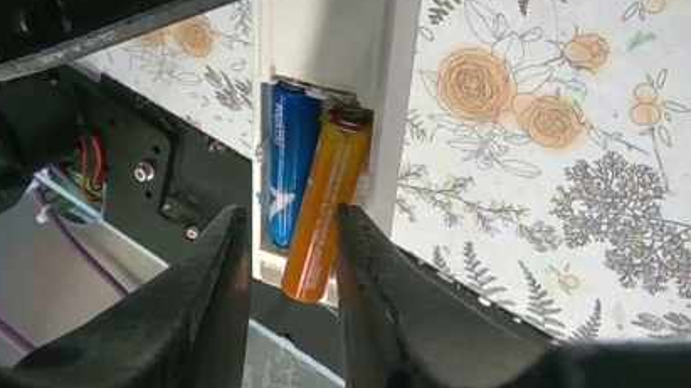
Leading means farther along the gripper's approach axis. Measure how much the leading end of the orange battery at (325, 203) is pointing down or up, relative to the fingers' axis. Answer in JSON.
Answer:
{"direction": "up", "degrees": 68}
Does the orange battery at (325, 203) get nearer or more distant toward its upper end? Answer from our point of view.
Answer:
Nearer
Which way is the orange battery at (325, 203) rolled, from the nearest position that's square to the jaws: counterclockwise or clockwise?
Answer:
Clockwise
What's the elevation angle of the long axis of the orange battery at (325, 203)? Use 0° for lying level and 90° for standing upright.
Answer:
4°
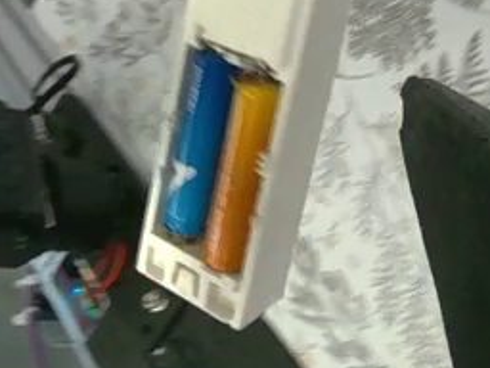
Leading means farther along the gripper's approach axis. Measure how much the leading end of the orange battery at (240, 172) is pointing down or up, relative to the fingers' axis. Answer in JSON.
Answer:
{"direction": "up", "degrees": 51}
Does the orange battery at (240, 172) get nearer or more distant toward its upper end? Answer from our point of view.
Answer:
Nearer
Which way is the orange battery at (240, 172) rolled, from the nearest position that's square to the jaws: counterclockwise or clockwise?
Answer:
Clockwise
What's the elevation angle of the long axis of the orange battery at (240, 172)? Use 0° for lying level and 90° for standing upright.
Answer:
15°
